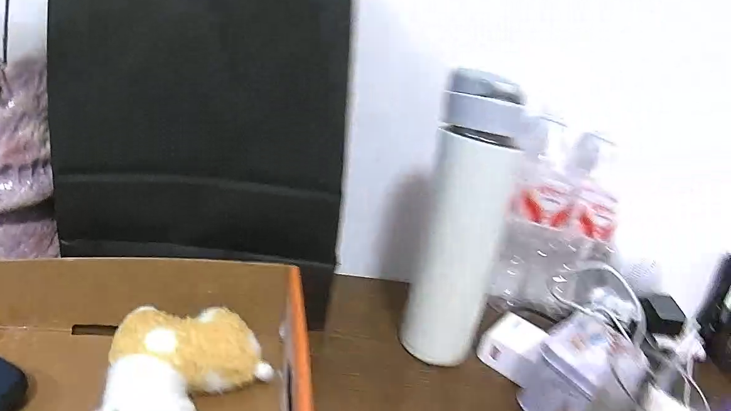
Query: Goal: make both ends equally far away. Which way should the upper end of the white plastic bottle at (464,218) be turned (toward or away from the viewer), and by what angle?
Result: Turn it away from the viewer by 20 degrees.
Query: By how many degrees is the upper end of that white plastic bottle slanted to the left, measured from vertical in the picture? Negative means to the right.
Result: -11
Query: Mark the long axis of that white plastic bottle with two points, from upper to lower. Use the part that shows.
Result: (486,73) and (428,362)
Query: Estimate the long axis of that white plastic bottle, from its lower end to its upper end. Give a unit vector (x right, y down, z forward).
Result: x=0.12, y=-0.94, z=-0.32
